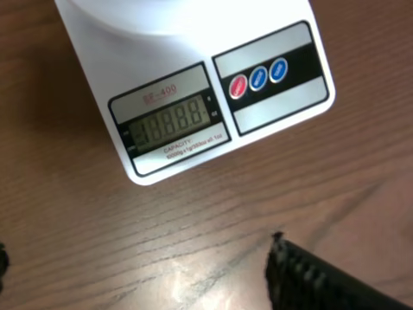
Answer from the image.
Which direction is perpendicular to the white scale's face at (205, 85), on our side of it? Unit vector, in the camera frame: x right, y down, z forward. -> [0.29, 0.12, -0.95]
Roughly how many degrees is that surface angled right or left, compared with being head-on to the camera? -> right by 16°
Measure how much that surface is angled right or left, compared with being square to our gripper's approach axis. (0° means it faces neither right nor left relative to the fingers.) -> right by 3°
